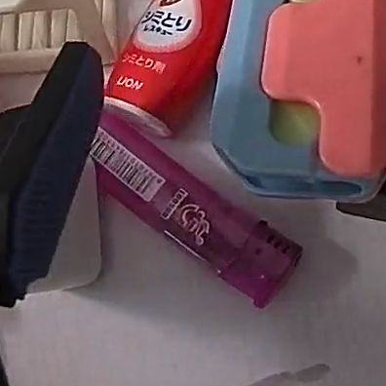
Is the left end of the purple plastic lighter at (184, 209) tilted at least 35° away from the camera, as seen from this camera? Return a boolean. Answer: False
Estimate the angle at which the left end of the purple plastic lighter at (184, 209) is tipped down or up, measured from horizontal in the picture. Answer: 37° up
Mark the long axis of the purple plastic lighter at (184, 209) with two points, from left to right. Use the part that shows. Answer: (87, 131) and (286, 281)
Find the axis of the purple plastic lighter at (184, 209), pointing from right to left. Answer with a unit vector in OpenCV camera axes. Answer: x=-0.77, y=-0.59, z=0.24
